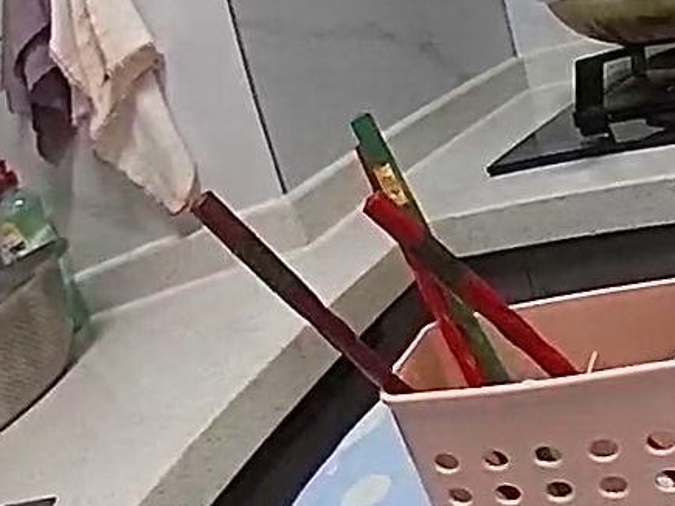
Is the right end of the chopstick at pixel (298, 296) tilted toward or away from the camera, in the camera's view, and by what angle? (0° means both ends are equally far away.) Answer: away by 18 degrees
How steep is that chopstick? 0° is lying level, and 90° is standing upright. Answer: 67 degrees
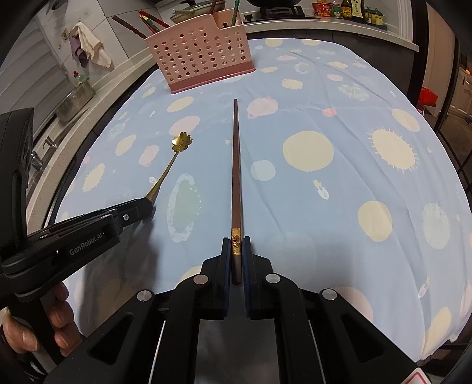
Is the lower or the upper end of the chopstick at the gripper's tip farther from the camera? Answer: upper
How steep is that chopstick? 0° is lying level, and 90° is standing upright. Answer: 4 degrees
